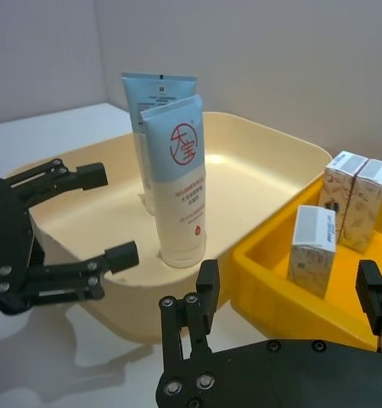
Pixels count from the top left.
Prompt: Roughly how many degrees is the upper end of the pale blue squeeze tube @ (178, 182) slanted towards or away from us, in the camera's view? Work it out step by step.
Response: Ends: upper (174, 94); lower (182, 267)
Axis, lower to upper (right, down, forward): [-0.03, -0.90, -0.43]
Result: 24 degrees towards

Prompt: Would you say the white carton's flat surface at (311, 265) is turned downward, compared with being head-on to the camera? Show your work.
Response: Normal (right, down, forward): [-0.40, 0.49, -0.77]
Result: yes

